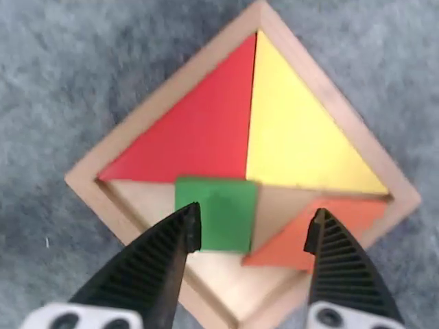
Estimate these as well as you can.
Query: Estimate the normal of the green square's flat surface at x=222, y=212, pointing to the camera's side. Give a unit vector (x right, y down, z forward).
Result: x=-0.03, y=0.13, z=-0.99
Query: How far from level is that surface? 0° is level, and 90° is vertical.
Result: 3°.
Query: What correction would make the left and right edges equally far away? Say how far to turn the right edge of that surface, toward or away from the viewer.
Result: Turn it away from the viewer by 1°.
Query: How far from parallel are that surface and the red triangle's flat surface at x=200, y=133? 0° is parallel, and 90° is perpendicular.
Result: 4°.
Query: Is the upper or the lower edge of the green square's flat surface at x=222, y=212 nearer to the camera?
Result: Upper.
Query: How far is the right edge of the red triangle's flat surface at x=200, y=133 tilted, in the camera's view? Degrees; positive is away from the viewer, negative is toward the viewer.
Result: -4
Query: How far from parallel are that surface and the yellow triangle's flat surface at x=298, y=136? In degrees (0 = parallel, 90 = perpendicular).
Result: 1°.
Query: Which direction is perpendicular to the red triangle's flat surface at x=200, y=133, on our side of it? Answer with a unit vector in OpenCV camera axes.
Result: x=0.00, y=0.08, z=-1.00
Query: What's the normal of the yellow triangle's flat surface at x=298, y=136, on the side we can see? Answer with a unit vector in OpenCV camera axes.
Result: x=-0.01, y=0.09, z=-1.00
